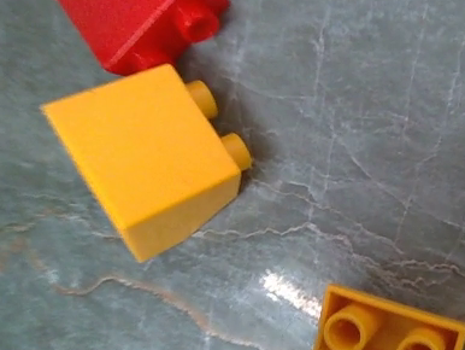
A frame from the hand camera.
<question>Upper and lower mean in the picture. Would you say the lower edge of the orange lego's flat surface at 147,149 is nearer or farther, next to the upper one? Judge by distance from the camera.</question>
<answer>Nearer.</answer>
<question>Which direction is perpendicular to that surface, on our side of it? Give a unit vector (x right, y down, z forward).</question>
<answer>x=0.07, y=-0.40, z=-0.91</answer>
